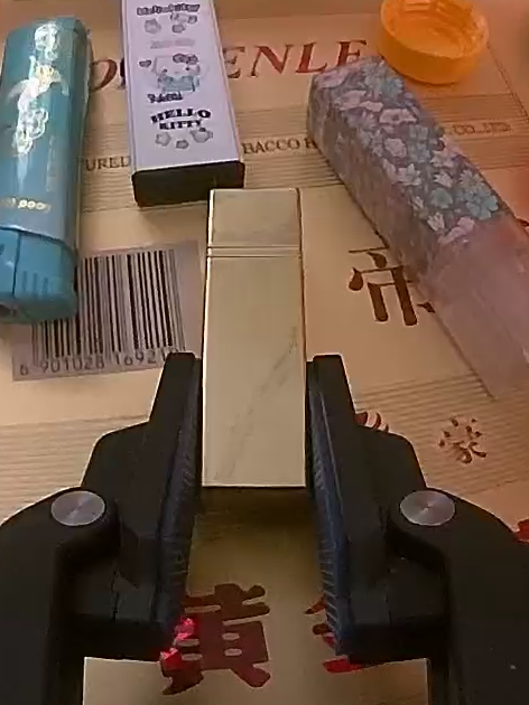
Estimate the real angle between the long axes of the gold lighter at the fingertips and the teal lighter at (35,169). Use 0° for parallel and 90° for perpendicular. 7 degrees
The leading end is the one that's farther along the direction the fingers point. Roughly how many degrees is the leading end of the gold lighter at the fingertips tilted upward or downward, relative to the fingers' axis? up by 41 degrees
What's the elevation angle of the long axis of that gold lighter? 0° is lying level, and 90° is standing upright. 1 degree
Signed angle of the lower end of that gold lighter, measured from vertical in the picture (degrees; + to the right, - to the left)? -2
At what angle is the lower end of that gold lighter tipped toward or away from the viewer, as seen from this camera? toward by 23 degrees
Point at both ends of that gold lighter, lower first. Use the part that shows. (250,489) and (260,187)
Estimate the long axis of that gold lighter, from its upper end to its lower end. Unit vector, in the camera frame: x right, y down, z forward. x=-0.02, y=0.93, z=-0.36
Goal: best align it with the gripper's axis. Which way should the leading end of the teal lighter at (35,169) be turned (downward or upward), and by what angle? turn it down by 40 degrees
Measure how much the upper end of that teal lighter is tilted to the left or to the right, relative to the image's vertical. right by 6 degrees
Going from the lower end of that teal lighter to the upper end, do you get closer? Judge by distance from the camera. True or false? false
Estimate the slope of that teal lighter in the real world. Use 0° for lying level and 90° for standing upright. 0 degrees
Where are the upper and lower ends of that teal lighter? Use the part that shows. (57,14) and (22,325)
